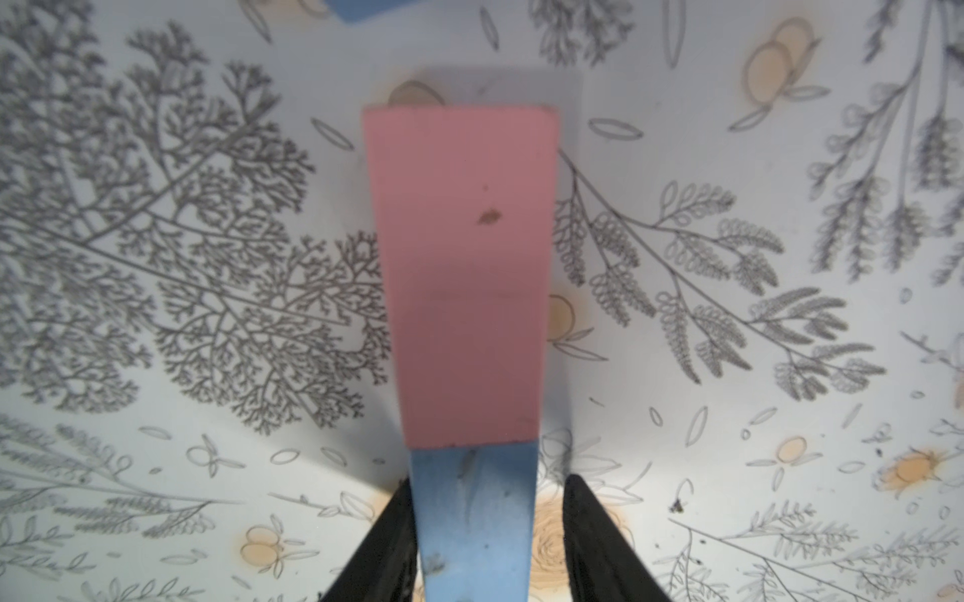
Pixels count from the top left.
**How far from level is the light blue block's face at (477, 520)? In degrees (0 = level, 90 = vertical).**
0 deg

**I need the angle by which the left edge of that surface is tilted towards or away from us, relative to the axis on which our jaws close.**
5 deg towards us

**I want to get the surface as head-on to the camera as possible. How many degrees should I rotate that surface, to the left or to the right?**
turn it 7 deg to the left

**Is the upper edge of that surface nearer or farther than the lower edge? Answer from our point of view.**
nearer

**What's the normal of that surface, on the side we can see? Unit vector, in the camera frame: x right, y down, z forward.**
[0.07, 0.39, -0.92]

